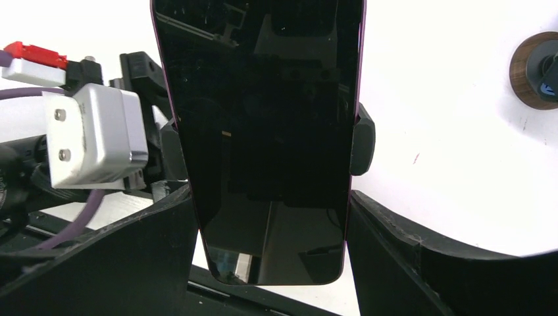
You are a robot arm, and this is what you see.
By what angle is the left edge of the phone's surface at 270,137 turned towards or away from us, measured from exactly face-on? Away by 3 deg
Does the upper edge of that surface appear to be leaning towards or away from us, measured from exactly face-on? Towards
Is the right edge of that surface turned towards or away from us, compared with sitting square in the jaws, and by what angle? Towards by 2 deg
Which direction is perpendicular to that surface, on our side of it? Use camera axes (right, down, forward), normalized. (-0.02, 0.53, -0.85)
